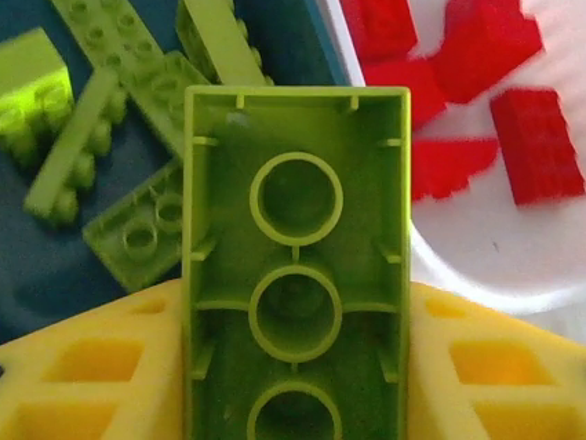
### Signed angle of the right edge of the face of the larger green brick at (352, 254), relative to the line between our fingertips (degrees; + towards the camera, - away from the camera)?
3

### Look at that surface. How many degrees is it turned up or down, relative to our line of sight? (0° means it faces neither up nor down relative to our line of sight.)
7 deg down.

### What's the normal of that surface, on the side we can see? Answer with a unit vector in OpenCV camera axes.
[-0.04, 0.06, -1.00]

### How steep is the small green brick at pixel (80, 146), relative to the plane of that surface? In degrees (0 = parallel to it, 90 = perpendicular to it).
21 deg.

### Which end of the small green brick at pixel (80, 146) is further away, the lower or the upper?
Upper.

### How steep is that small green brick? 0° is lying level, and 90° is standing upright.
0 deg.

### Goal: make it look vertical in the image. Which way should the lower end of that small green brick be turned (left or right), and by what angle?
Turn it 27 deg right.

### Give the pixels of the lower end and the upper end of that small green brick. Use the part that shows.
(40, 222) and (117, 74)

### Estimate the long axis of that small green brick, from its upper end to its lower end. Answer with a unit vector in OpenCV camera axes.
[-0.27, 0.91, -0.30]

